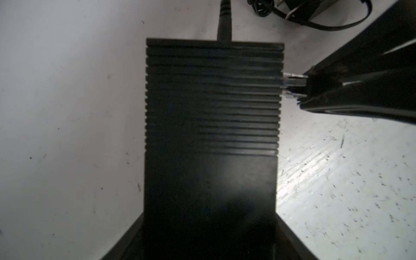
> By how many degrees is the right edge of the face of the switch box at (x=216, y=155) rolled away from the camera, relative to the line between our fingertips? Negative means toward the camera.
-2
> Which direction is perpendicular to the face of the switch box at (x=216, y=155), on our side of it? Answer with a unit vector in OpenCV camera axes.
[-0.01, 0.05, -1.00]
